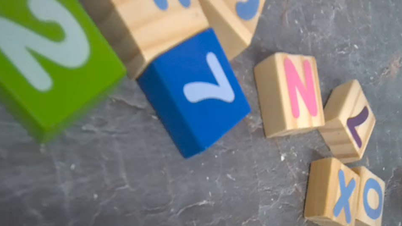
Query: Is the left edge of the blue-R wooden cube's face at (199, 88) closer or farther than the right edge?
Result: closer
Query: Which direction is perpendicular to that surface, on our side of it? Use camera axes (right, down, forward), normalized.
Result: x=0.52, y=-0.30, z=-0.80
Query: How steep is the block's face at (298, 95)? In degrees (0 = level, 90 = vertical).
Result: 0 deg
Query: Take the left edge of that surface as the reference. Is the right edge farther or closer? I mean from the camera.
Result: farther
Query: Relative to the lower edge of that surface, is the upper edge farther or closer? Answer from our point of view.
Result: farther
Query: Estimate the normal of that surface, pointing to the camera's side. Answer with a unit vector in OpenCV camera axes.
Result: x=0.53, y=-0.31, z=-0.79
